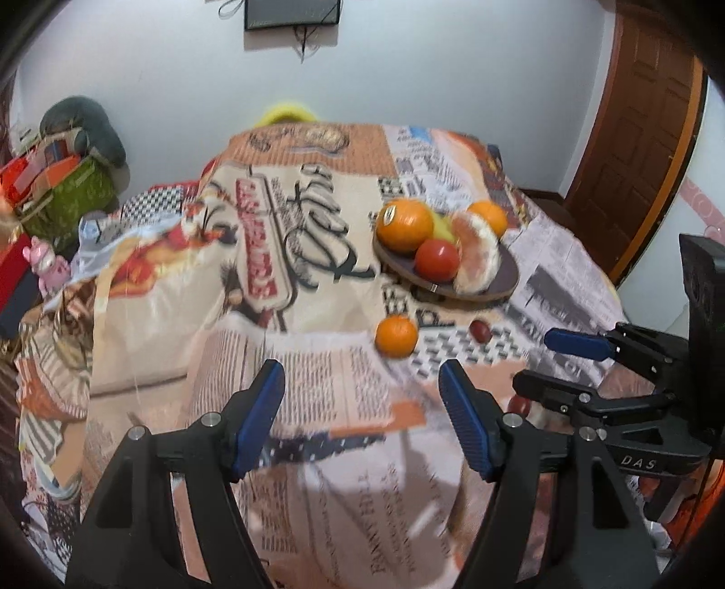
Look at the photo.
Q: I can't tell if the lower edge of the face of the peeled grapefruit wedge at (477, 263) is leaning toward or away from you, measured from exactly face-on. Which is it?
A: Toward
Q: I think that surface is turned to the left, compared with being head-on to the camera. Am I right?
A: Yes
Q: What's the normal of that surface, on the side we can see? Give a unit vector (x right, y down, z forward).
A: (-0.53, -0.26, -0.80)
